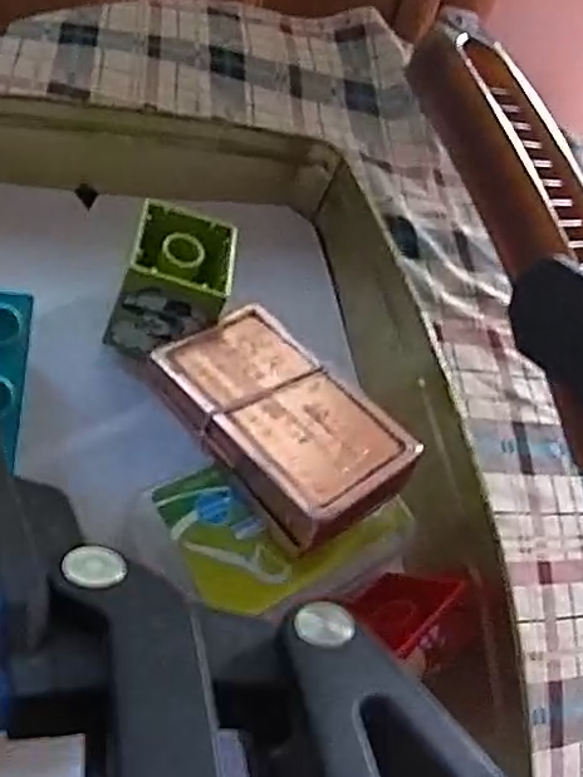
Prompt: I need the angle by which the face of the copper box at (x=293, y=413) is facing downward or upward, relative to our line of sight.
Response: 45 degrees up.

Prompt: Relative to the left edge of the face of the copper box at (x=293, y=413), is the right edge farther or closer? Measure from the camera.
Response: Farther.

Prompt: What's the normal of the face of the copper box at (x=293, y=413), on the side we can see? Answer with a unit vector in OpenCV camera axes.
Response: (0.18, -0.72, -0.67)

